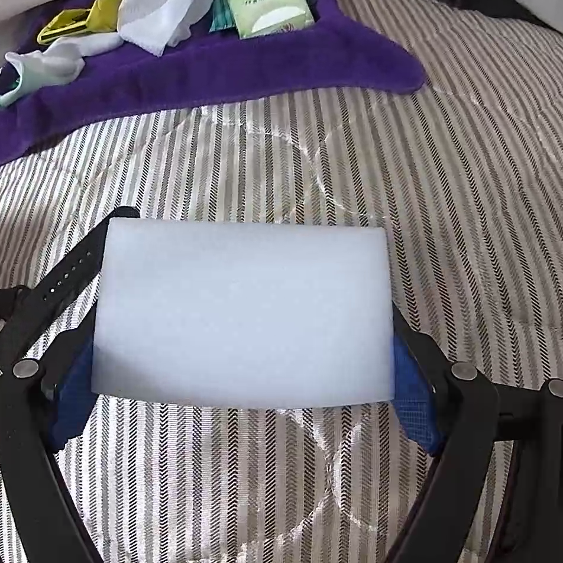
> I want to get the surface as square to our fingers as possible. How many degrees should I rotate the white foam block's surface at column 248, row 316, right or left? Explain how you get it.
Normal (right, down, forward): (0.13, -0.17, -0.98)
Fingers: (-0.09, -0.47, 0.88)
Result: turn it 2 deg left
